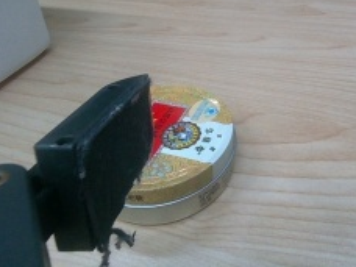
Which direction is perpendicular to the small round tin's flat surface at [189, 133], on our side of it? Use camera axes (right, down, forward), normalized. x=-0.15, y=-0.73, z=-0.67
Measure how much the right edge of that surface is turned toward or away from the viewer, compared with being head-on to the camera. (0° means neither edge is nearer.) toward by 11°
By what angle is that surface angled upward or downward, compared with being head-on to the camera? up by 47°
